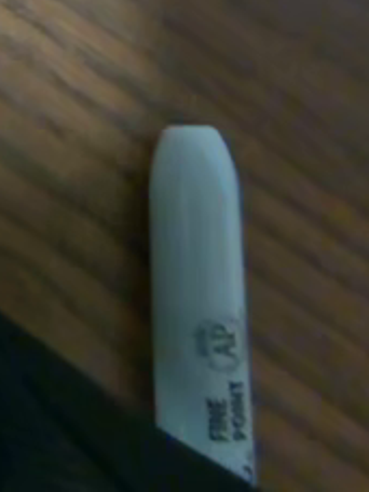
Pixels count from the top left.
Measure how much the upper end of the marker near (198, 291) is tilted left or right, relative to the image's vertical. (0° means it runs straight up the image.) 3° left.
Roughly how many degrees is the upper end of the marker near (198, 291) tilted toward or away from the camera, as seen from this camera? 6° toward the camera.
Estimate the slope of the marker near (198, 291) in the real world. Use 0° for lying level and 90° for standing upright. 6°.
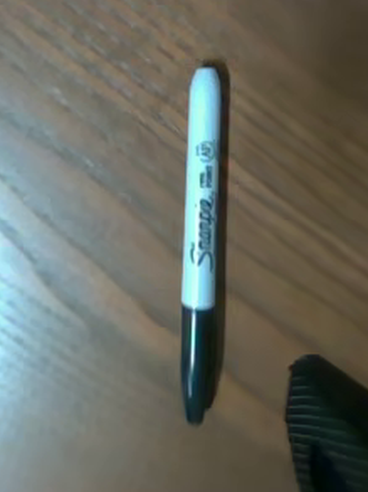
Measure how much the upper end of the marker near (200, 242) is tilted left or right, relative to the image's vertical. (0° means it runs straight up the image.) 1° right.
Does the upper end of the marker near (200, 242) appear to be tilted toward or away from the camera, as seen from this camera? Toward the camera.
